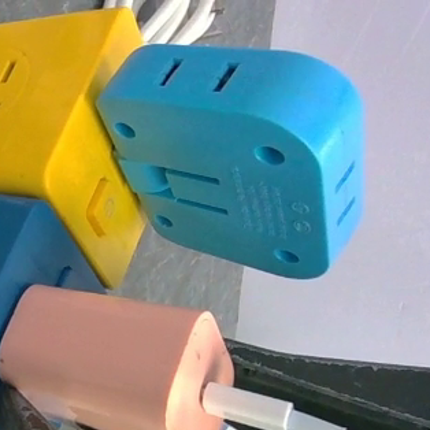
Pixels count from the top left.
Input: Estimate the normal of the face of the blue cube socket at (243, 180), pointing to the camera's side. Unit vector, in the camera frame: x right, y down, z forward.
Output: (-0.43, 0.73, -0.53)
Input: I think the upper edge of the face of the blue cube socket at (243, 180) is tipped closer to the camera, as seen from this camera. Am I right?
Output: Yes.
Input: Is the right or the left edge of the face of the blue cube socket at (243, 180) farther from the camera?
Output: The left edge.
